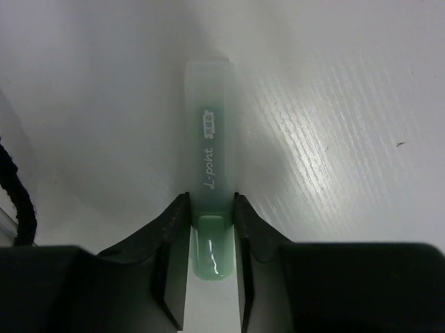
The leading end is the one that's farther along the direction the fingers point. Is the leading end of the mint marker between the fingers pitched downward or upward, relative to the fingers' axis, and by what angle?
57 degrees upward
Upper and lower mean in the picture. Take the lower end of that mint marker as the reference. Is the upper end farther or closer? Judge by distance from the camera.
Closer
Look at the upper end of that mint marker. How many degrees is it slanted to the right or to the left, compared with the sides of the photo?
2 degrees to the left
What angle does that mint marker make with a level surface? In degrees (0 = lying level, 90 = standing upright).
3 degrees
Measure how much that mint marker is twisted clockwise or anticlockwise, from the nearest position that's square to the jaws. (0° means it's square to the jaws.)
1 degree anticlockwise
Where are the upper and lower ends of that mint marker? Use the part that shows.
(207, 62) and (214, 279)
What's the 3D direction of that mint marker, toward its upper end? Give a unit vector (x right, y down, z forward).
(-0.02, -0.96, -0.28)
